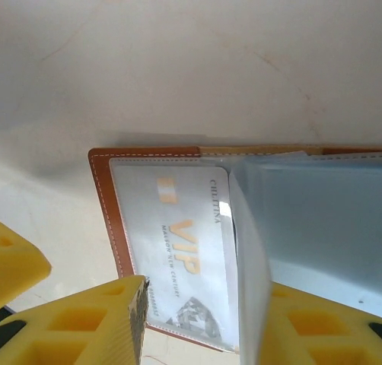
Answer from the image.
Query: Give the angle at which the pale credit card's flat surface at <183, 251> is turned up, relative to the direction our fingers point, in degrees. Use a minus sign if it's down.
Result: 2
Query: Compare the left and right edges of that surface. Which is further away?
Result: Left
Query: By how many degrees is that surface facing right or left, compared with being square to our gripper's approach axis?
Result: Left by 29 deg
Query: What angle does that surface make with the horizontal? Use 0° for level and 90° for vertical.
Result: 1 deg
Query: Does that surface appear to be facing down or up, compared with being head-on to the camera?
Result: Down
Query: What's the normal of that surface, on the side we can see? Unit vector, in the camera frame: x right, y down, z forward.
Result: (-0.49, 0.37, -0.79)
